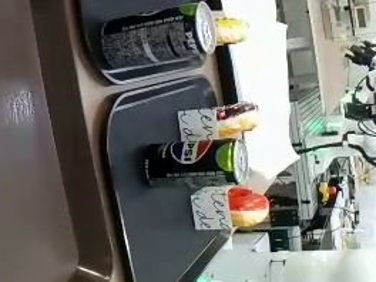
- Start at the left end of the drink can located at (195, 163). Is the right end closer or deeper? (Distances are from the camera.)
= Closer.
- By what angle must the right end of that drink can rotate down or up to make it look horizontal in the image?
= Turn it down by 3°.
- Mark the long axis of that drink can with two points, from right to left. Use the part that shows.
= (246, 160) and (145, 166)
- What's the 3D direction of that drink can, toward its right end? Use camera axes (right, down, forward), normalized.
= (0.82, -0.07, -0.56)
